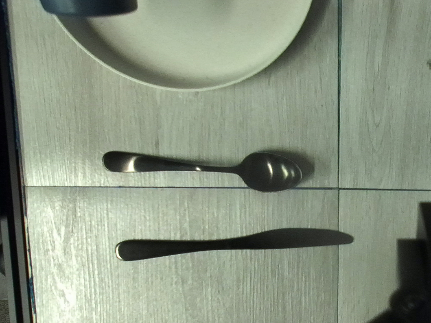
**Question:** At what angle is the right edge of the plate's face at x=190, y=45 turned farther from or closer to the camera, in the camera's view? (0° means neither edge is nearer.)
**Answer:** 15° closer to the camera.

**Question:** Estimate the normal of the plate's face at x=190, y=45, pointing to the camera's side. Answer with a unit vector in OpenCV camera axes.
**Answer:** [-0.22, 0.03, -0.97]

